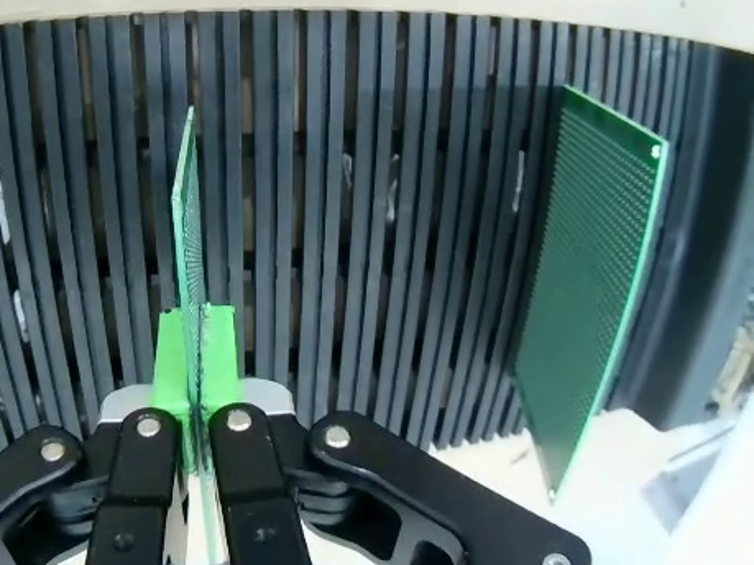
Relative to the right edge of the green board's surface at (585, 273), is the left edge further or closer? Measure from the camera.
Further.
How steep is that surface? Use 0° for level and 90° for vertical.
75°.
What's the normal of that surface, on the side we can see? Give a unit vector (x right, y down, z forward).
x=-1.00, y=-0.05, z=-0.08
